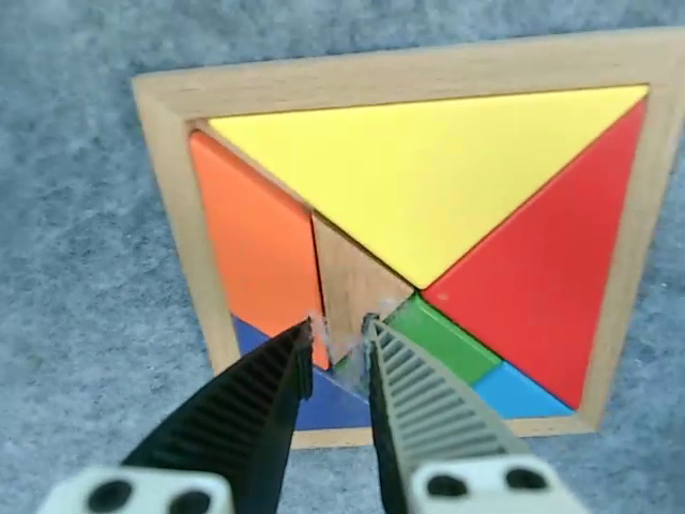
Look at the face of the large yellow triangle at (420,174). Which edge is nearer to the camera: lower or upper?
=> The upper edge
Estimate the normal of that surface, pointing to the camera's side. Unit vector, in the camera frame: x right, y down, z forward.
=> [-0.02, 0.51, -0.86]
